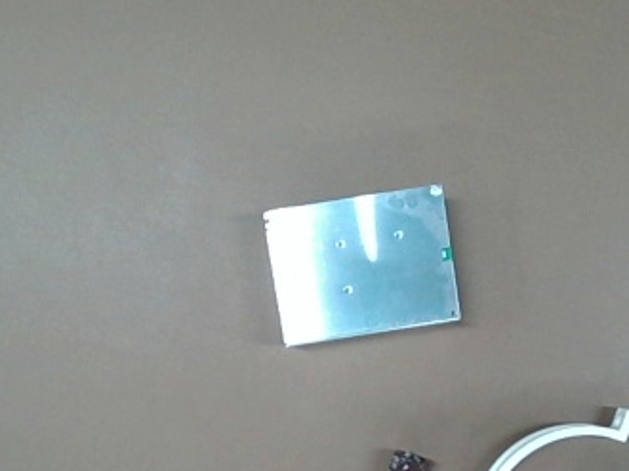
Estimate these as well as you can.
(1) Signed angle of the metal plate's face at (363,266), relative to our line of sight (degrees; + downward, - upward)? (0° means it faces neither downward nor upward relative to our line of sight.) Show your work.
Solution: Normal (right, down, forward): [-0.03, -0.07, -1.00]
Result: -2
